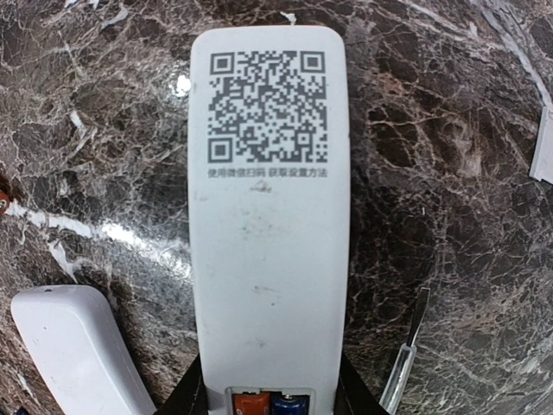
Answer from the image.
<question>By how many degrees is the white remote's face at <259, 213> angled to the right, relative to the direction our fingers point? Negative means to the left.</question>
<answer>-3</answer>
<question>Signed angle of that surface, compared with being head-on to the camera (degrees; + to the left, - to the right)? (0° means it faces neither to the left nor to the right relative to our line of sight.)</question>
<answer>4</answer>
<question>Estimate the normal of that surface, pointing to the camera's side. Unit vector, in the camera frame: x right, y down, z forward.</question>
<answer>(-0.02, 0.11, -0.99)</answer>
